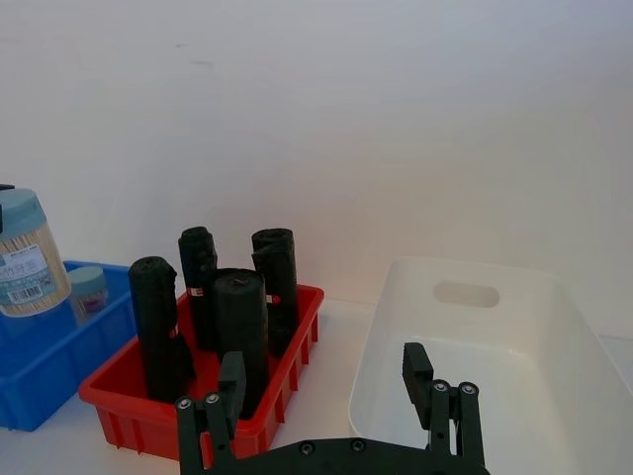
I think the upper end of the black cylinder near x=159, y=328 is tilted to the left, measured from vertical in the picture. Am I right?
yes
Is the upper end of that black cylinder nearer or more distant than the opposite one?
nearer
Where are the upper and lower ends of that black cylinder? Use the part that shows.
x=148, y=257 and x=171, y=403
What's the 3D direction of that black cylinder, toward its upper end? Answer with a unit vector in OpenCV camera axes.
(0.03, -0.92, -0.38)
